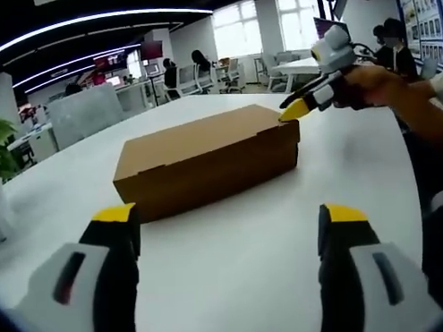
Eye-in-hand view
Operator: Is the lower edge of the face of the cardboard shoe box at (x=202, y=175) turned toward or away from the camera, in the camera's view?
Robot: Away
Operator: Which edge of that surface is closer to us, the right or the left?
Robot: Left
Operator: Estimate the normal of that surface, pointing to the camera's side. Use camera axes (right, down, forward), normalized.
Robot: x=0.35, y=0.49, z=-0.80
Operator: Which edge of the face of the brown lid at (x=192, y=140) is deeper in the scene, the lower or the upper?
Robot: Upper
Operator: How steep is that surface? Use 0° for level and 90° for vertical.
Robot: 1°
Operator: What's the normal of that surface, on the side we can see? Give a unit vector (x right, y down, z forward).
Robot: x=-0.19, y=-0.83, z=-0.53
